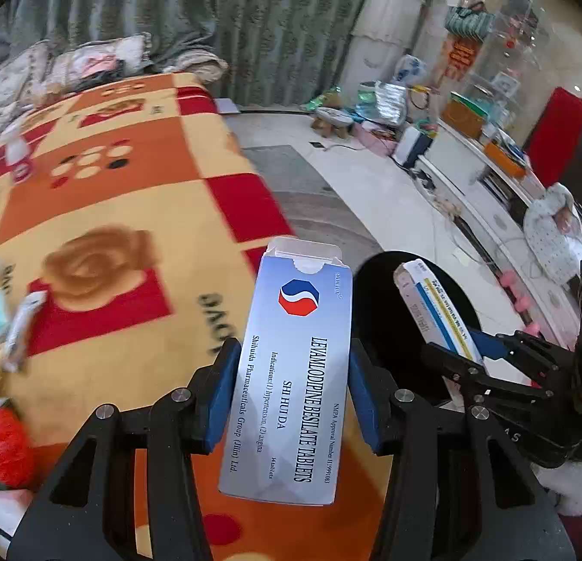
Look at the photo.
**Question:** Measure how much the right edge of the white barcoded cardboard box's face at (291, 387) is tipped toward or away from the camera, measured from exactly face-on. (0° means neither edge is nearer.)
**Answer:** Away by 5°.

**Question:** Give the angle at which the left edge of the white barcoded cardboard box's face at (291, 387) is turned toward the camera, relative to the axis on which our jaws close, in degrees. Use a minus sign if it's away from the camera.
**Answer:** 5

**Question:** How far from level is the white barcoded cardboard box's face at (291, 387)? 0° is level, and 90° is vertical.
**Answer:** 7°.

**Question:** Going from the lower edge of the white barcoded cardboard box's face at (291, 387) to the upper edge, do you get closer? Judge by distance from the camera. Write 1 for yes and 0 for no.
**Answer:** 0

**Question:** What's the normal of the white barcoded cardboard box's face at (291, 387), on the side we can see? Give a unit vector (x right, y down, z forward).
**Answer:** (0.09, -0.52, -0.85)

